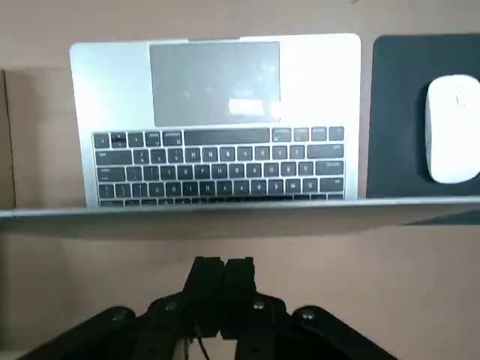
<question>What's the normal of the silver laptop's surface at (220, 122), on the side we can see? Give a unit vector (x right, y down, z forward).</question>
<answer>x=-0.02, y=0.13, z=-0.99</answer>
